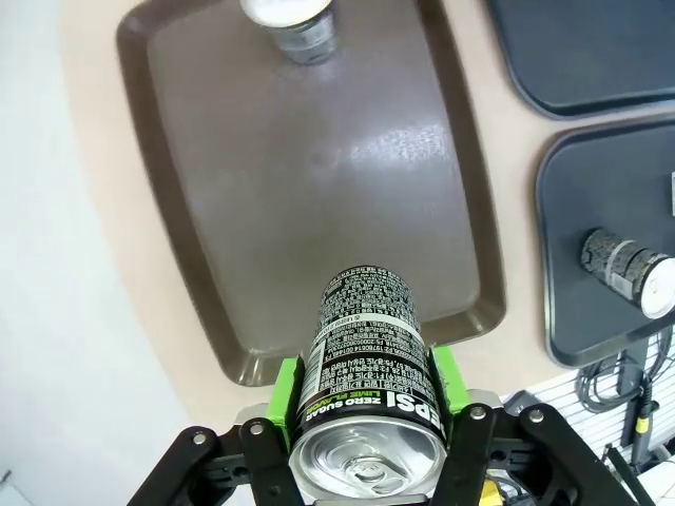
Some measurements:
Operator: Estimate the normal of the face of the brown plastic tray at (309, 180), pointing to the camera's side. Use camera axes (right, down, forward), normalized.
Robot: (-0.03, 0.29, -0.96)
